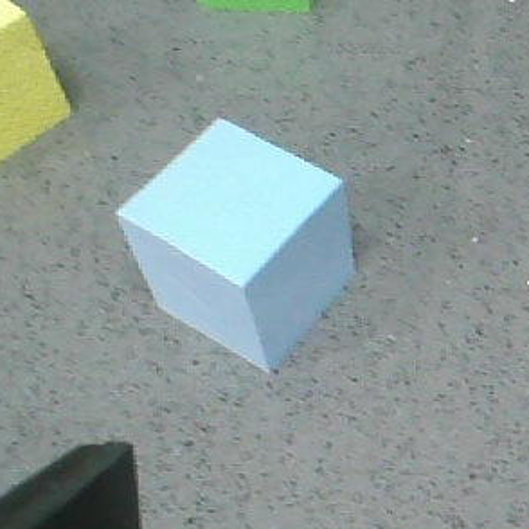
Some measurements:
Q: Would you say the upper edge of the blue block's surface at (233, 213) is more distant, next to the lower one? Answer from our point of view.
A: Yes.
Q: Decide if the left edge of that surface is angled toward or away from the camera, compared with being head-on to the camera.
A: Away.
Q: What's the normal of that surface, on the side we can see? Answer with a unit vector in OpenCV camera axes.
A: (-0.14, -0.60, -0.79)
